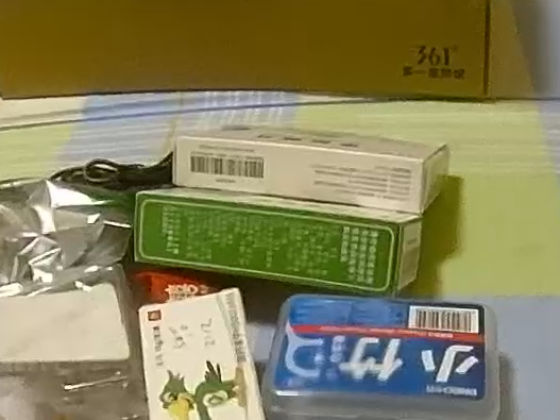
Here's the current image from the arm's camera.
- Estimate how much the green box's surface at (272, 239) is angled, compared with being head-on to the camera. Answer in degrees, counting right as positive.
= -20
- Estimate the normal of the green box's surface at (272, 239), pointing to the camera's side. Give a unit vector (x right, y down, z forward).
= [-0.33, 0.05, -0.94]
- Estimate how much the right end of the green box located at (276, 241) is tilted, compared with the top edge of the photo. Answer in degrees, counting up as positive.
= -7
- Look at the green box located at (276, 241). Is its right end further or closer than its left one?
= closer
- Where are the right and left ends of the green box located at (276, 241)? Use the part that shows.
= (418, 260) and (133, 224)
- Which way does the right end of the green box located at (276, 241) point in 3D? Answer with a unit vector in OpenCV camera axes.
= [0.94, 0.11, -0.32]
